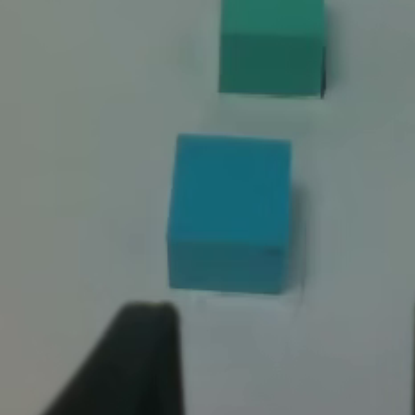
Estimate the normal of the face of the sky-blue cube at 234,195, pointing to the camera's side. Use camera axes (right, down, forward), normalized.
[0.03, -0.46, -0.88]
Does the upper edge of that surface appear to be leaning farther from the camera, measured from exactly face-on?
yes
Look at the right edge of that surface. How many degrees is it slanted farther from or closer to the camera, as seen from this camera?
farther from the camera by 4 deg
